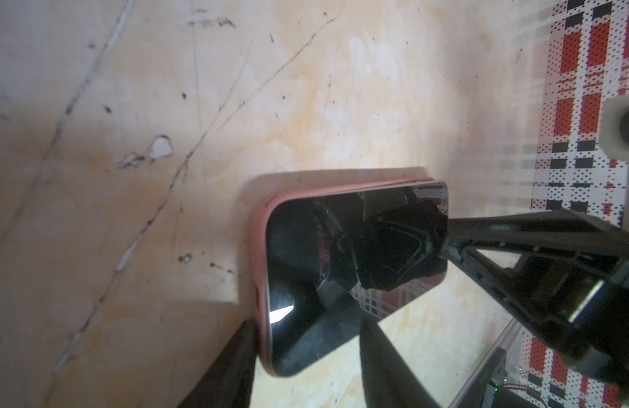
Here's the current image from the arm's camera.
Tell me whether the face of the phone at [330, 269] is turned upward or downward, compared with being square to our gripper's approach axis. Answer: upward
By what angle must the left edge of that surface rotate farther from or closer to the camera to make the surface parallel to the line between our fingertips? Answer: turn it farther from the camera by 32°
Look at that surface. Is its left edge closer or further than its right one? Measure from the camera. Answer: closer
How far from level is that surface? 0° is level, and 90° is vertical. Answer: 6°
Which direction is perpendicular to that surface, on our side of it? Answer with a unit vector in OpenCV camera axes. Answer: (0.56, 0.06, -0.83)
